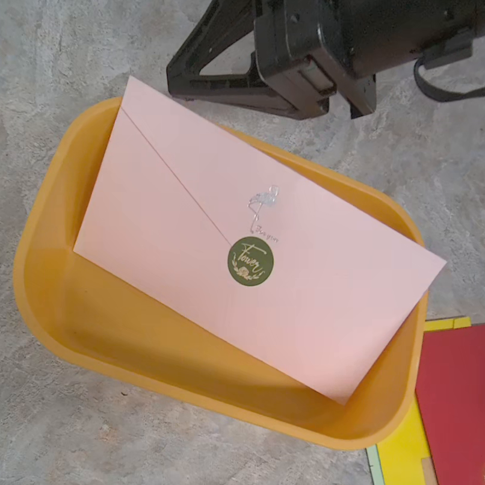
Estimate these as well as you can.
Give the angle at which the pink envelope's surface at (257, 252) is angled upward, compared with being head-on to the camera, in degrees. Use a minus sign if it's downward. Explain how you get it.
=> Normal (right, down, forward): (-0.06, 0.18, -0.98)
Result: -11
